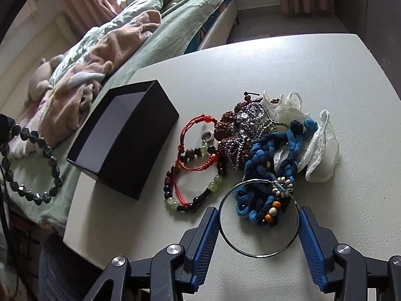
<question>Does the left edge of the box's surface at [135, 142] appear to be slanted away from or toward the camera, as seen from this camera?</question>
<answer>toward</answer>
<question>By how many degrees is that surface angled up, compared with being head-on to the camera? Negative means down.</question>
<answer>-7</answer>
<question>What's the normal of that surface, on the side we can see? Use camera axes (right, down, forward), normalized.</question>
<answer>(0.84, 0.13, -0.52)</answer>
